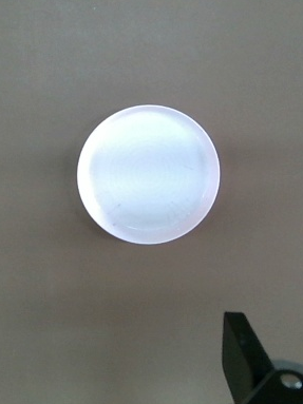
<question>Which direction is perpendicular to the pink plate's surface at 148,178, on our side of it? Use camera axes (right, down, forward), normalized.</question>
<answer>[0.05, 0.29, -0.96]</answer>
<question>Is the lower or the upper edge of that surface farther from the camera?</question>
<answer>lower</answer>
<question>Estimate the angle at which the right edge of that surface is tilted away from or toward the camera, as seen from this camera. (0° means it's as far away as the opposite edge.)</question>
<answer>away by 2 deg</answer>
